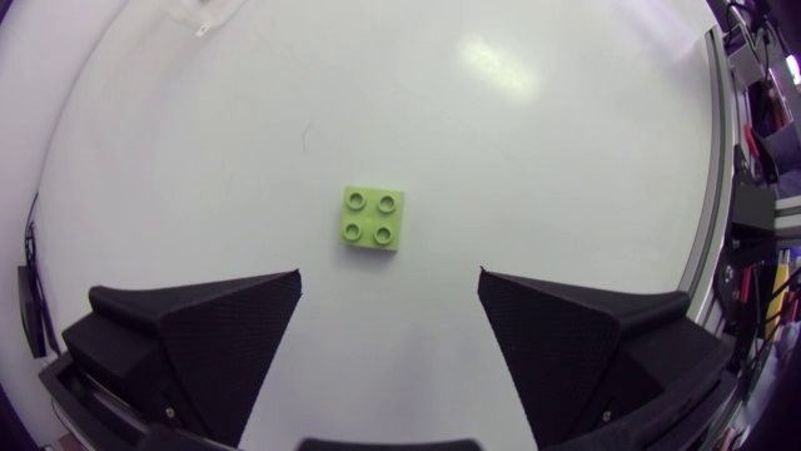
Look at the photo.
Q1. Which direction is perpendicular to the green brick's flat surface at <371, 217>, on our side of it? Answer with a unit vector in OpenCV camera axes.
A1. x=-0.01, y=-0.02, z=-1.00

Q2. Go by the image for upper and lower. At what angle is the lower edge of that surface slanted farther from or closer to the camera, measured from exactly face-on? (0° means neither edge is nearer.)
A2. closer to the camera by 3 deg

